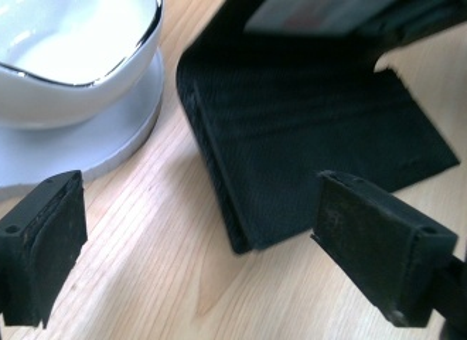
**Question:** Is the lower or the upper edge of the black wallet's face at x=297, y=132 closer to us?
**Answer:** lower

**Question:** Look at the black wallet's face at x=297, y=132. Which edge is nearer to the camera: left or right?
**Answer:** left

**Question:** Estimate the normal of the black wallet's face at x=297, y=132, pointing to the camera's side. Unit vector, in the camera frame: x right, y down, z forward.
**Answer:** x=0.47, y=-0.32, z=-0.82

